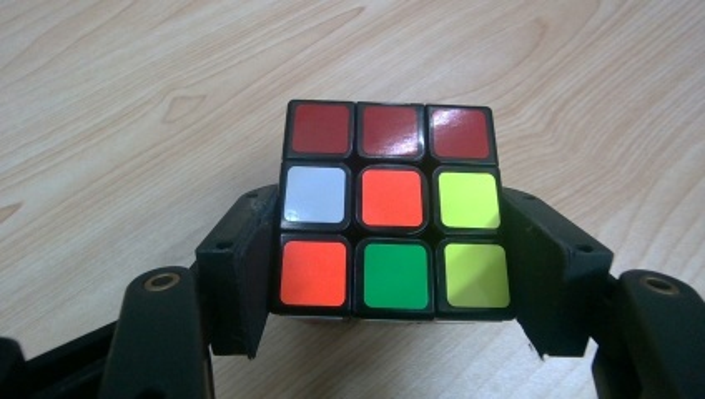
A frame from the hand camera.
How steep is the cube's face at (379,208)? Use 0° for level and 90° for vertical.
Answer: 2 degrees.
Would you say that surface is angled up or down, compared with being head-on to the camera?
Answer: Up.
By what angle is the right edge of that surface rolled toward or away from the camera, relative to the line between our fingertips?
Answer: Away by 1 degree.
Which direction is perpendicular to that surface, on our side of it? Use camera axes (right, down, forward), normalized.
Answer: [0.01, -0.33, -0.94]
